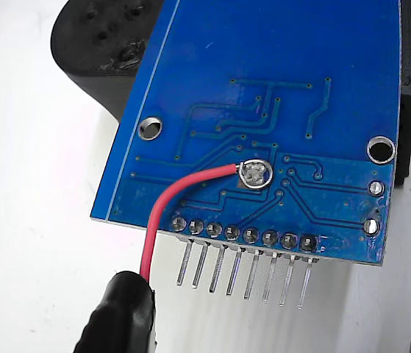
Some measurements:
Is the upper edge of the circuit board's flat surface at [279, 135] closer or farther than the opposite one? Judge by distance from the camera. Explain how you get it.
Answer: Normal (right, down, forward): (-0.29, -0.38, -0.88)
Result: farther
